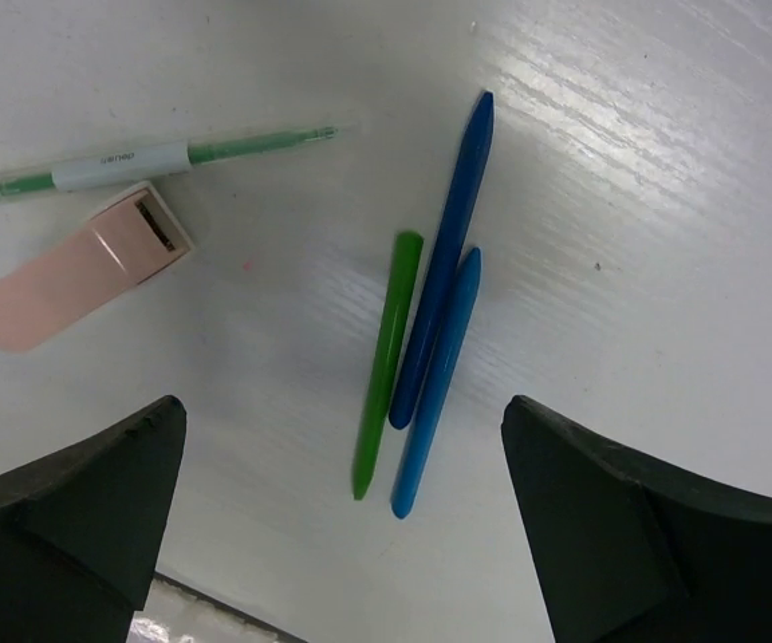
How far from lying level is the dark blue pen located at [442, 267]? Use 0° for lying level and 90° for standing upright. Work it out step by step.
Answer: Ends: lower [397, 427]; upper [491, 93]
Axis, upper to lower (right, down, forward): (-0.21, 0.87, 0.45)
Up: (-0.08, 0.44, -0.89)
Result: 0 degrees
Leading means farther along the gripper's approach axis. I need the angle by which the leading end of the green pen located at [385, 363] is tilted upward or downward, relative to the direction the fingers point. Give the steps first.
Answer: Ends: upper [411, 231]; lower [358, 499]
Axis, lower to upper (right, down, forward): (0.17, -0.88, -0.45)
Fingers: (-0.05, -0.74, 0.67)
Result: up by 70 degrees
